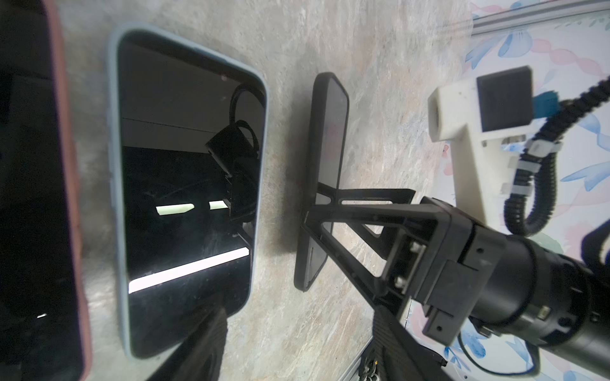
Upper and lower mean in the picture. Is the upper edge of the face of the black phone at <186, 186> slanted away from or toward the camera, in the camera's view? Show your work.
Normal (right, down, forward): [0.75, 0.23, -0.62]
Result: Toward

